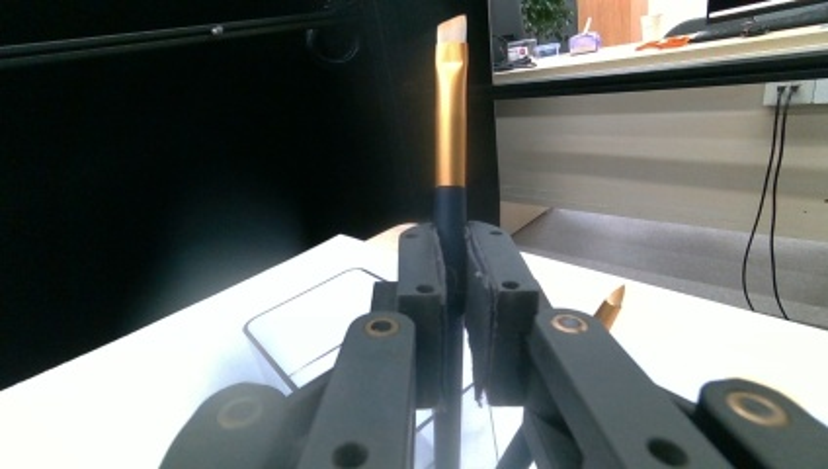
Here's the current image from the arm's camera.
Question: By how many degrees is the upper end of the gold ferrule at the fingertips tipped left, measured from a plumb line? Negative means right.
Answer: -8

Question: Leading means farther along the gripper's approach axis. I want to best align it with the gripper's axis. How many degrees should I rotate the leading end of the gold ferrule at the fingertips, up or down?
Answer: turn it 72 degrees down

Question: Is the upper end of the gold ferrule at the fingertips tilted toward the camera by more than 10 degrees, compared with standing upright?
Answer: no

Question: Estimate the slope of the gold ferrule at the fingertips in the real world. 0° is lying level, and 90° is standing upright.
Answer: 65 degrees

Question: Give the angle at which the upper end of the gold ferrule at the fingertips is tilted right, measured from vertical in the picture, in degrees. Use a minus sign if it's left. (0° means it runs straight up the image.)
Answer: 1

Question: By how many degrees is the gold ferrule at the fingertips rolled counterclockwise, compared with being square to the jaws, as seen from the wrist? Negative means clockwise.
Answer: 0

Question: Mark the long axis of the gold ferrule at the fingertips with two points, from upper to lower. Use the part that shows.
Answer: (452,43) and (450,186)

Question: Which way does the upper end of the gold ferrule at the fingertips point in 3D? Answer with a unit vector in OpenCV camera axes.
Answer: x=0.01, y=-1.00, z=0.00

